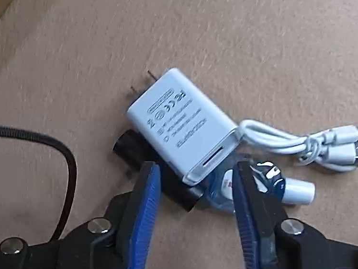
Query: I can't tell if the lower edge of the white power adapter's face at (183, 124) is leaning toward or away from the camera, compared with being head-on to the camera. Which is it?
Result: Toward
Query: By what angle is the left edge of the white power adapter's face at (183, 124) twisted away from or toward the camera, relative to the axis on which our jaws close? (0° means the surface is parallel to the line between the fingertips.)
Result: Away by 14°
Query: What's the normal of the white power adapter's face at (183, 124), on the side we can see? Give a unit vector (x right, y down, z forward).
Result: (-0.28, -0.28, -0.92)
